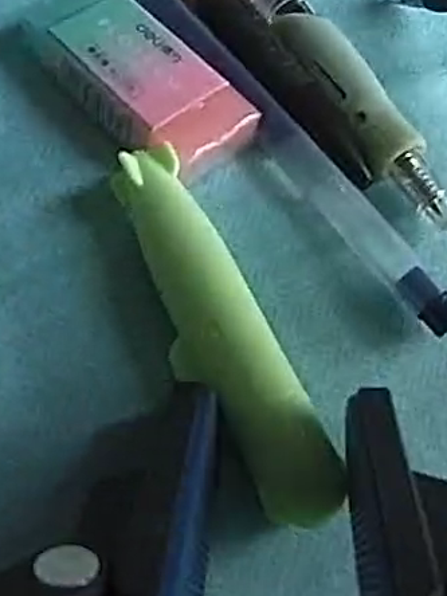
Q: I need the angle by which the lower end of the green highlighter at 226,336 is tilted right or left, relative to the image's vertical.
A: right by 26°
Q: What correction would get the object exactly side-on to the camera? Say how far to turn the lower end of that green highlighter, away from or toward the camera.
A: turn it away from the camera by 15°
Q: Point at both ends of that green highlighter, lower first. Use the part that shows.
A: 320,523 and 136,146
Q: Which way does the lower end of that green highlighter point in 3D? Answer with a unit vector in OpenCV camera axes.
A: x=0.42, y=0.86, z=-0.28
